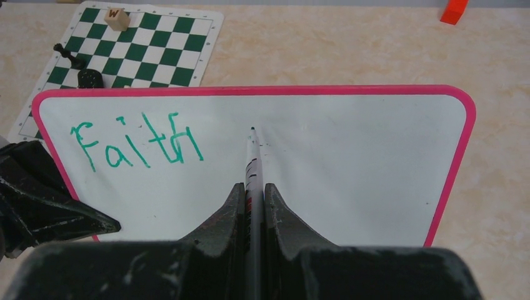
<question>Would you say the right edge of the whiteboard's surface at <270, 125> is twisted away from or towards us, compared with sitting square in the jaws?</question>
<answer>Towards</answer>
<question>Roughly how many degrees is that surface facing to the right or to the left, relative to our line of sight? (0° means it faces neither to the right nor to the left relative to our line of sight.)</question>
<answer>7° left</answer>
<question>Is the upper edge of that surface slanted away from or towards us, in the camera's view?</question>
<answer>Towards</answer>
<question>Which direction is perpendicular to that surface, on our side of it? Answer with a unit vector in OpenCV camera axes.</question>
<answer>x=-0.14, y=0.48, z=-0.86</answer>
